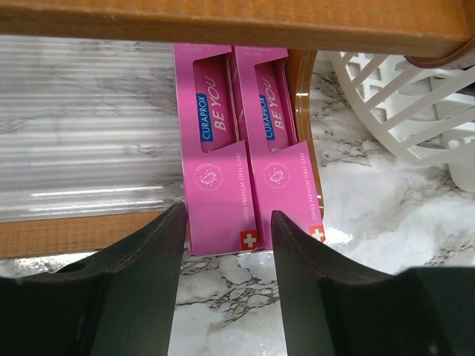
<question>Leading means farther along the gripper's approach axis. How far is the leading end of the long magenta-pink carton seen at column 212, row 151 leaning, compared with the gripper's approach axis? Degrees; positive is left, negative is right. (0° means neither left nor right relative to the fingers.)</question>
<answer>8</answer>
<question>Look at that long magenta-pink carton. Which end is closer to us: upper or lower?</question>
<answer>Lower</answer>
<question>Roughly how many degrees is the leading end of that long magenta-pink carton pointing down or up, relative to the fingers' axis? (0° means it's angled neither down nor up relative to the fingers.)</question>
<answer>23° up</answer>
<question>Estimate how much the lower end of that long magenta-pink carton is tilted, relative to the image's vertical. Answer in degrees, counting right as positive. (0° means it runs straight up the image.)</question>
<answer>6</answer>
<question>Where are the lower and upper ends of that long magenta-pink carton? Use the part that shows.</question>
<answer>column 224, row 254 and column 200, row 41</answer>
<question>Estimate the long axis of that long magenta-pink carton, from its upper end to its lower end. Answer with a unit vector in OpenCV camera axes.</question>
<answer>[0.13, 0.94, -0.31]</answer>
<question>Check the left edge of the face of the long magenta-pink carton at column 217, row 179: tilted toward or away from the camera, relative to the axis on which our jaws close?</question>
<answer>Toward</answer>
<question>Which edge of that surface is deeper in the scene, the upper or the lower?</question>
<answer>Upper</answer>
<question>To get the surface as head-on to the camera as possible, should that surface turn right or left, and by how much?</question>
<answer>Turn it 7° left</answer>
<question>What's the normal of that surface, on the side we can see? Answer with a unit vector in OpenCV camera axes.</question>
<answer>[0.18, -0.28, -0.94]</answer>
